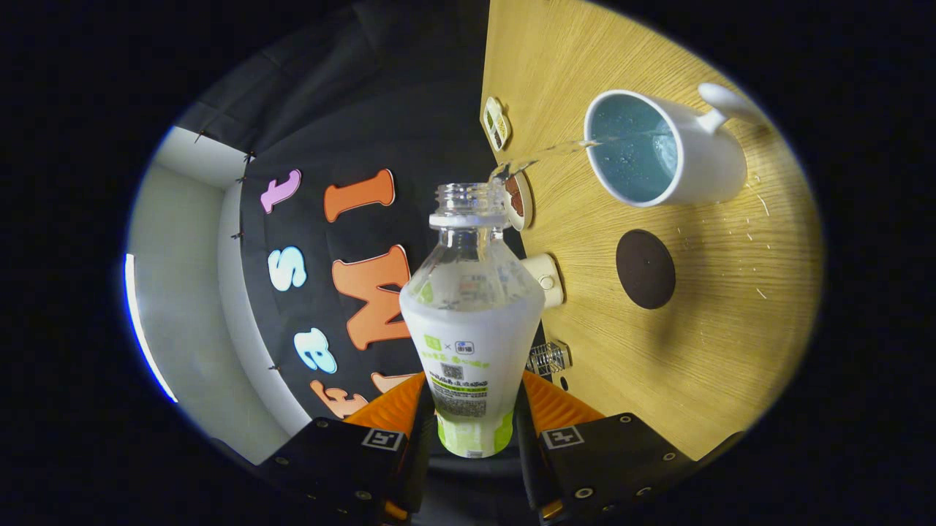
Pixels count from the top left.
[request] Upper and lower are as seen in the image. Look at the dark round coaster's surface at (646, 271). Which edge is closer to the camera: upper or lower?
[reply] the upper edge
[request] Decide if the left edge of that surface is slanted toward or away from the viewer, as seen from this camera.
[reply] away from the viewer
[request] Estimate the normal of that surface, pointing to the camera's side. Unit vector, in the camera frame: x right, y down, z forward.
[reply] x=-0.98, y=0.21, z=-0.05
